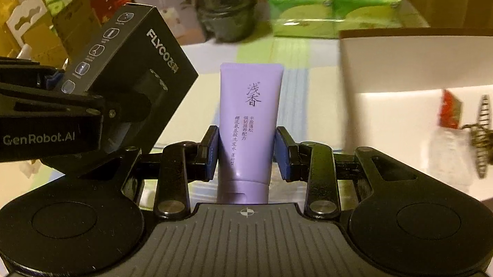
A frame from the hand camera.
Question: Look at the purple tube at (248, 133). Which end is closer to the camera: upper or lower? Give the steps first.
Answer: Ends: upper (254, 62); lower (242, 205)
Axis, lower to upper (right, down, forward): (0.08, -0.98, 0.17)
Result: lower

